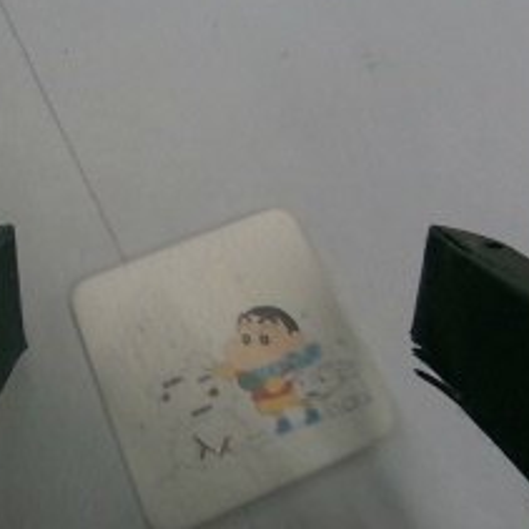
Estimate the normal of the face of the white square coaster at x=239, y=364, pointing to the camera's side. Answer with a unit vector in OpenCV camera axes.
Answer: (0.15, -0.22, -0.96)
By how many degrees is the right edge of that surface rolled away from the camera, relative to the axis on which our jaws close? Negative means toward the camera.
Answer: -1
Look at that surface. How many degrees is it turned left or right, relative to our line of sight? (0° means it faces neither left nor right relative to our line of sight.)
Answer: 6 degrees right.
